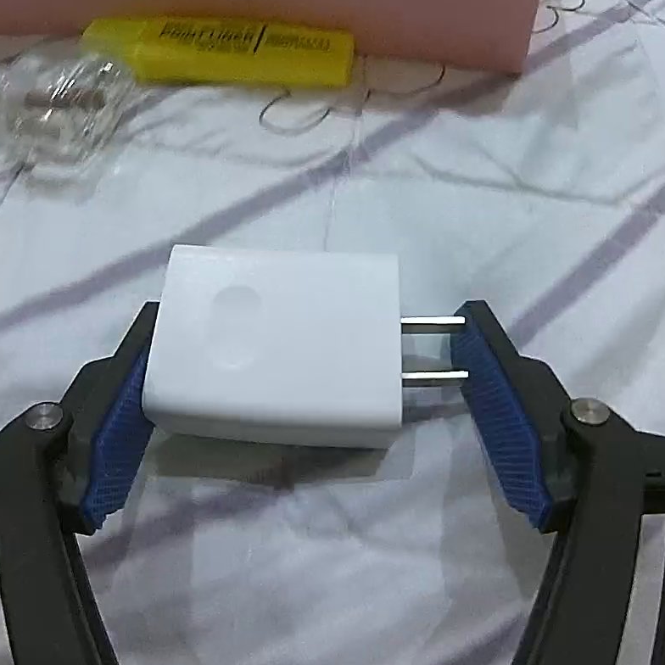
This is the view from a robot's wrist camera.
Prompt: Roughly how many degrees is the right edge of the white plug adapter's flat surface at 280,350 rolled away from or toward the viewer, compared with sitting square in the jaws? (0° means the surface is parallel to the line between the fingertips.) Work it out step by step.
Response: Normal (right, down, forward): x=0.05, y=-0.36, z=-0.93
Line between the fingertips: x=1.00, y=0.00, z=0.04
Result: 0 degrees

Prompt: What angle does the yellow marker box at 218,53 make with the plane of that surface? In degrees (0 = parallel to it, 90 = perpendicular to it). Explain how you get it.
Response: Ends: right 354,67; left 81,44
Axis, left to right (right, down, forward): x=0.98, y=0.17, z=-0.06
Other normal: x=0.05, y=-0.36, z=-0.93
Result: 2 degrees

